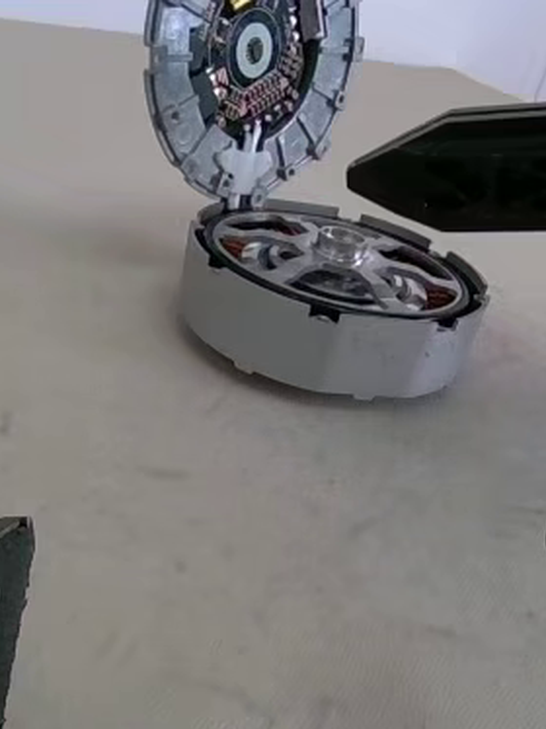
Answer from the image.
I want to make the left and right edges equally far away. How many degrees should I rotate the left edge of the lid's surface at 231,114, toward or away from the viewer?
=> Turn it 32° away from the viewer.
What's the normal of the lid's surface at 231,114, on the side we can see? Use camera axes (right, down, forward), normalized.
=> x=0.58, y=0.27, z=-0.77
